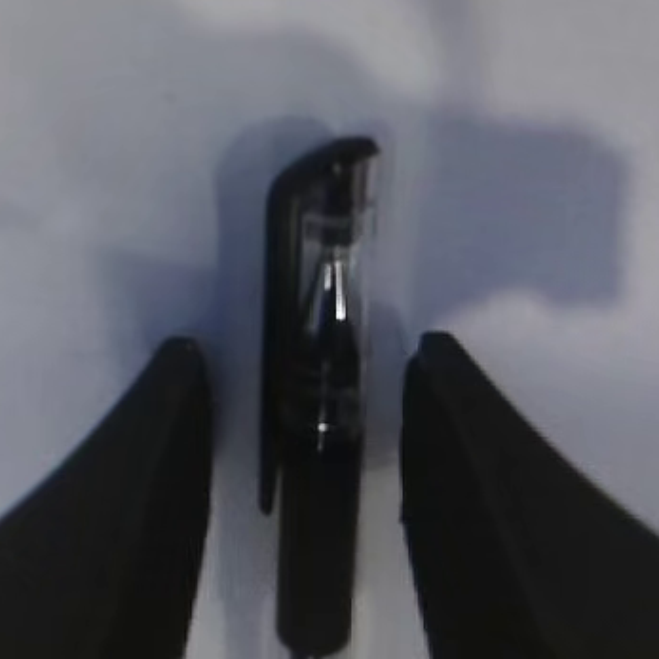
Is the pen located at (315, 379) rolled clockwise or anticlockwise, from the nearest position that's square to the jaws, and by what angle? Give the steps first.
Ends: upper (316, 136); lower (314, 658)
Axis, lower to upper (right, down, forward): [0.01, -0.92, -0.38]
Fingers: [-0.05, -0.56, 0.82]
Result: 0 degrees.
